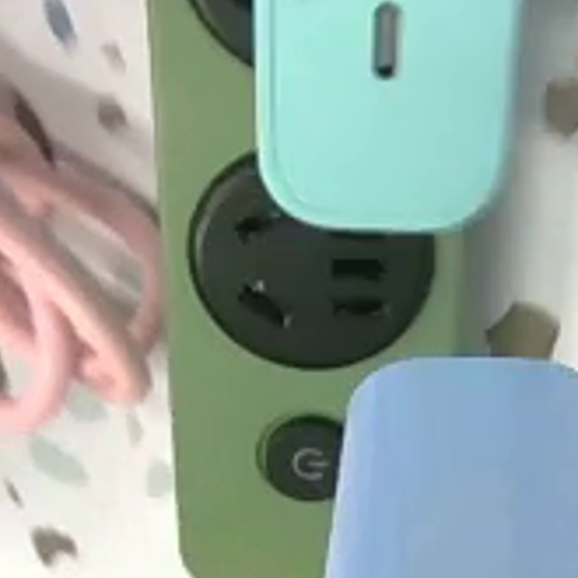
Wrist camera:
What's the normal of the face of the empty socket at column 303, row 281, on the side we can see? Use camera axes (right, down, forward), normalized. x=-0.07, y=0.44, z=-0.89
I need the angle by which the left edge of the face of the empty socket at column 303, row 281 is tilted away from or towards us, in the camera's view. 4° away from us
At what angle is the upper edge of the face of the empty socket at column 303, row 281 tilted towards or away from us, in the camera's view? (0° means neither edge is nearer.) 26° towards us
